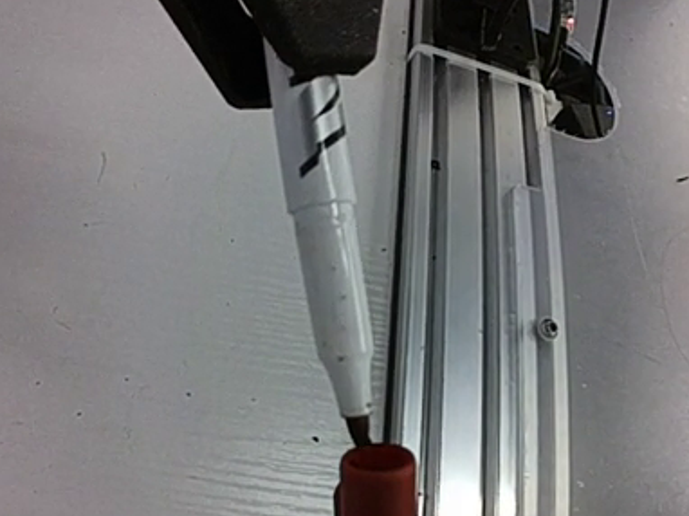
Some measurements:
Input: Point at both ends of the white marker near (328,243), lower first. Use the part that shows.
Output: (361,443) and (300,42)
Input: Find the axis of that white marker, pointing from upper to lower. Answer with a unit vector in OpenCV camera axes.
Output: (0.15, 0.99, -0.01)
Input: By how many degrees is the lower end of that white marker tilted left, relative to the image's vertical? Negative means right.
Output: -9
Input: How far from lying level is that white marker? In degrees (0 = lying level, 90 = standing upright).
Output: 21°.
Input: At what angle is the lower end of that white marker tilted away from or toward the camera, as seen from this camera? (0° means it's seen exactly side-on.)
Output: Toward the camera by 3°.
